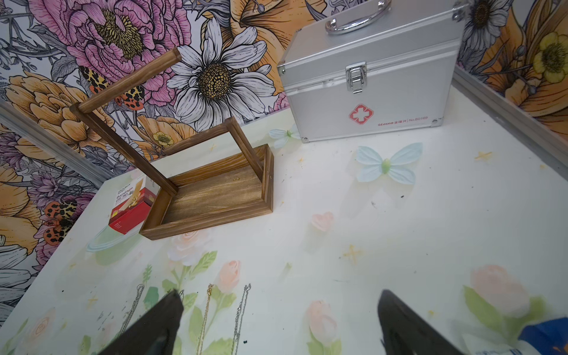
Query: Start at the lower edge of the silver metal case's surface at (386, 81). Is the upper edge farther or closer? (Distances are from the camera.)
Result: closer
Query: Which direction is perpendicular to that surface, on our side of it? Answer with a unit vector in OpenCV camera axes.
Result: x=-0.26, y=0.77, z=-0.59
